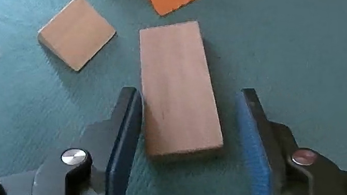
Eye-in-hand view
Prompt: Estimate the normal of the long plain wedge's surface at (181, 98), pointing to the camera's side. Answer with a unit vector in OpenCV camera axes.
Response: (-0.19, -0.39, -0.90)

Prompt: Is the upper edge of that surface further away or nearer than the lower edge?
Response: Further away

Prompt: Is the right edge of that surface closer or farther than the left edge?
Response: Closer

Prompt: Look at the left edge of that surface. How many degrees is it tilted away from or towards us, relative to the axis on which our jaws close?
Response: 9 degrees away

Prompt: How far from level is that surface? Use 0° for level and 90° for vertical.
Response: 3 degrees

